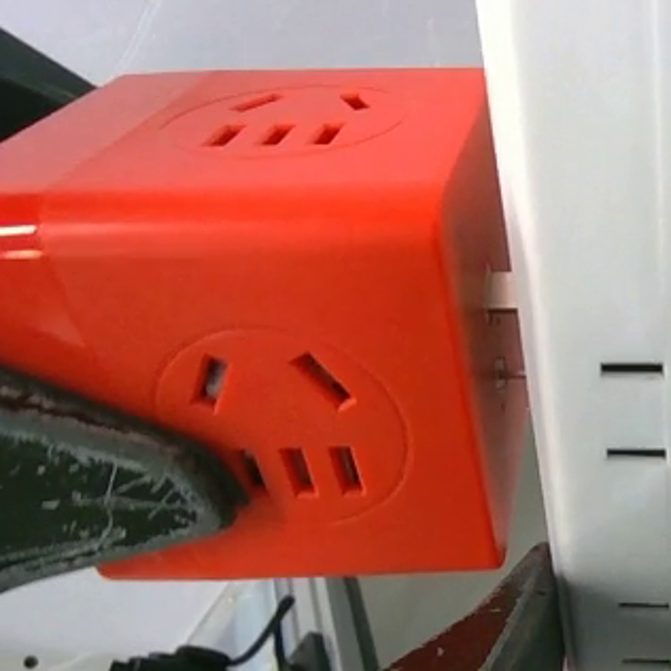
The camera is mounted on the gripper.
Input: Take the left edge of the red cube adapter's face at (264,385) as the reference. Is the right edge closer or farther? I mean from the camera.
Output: Closer
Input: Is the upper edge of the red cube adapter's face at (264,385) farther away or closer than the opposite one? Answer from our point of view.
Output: Closer
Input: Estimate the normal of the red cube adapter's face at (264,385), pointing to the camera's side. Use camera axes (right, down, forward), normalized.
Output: (-0.23, 0.48, -0.85)
